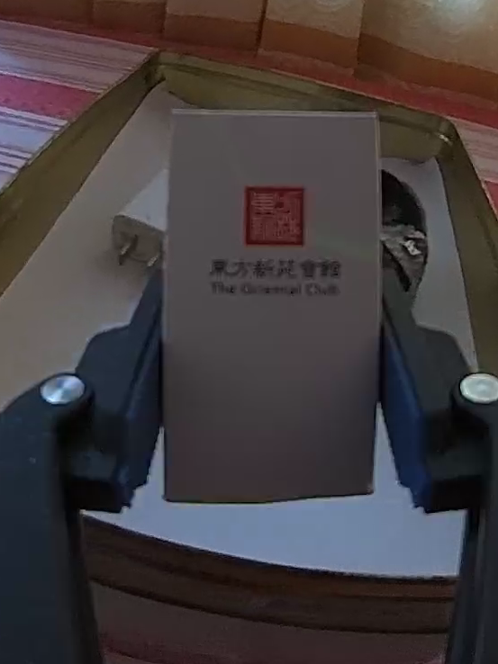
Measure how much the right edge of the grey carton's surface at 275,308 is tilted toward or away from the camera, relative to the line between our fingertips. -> 3° away.
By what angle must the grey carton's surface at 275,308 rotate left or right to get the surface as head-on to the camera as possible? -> Turn it 4° left.
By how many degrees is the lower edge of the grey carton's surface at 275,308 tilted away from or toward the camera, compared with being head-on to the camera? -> 5° away.
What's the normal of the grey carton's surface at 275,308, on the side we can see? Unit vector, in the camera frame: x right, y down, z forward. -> x=0.02, y=0.13, z=-0.99
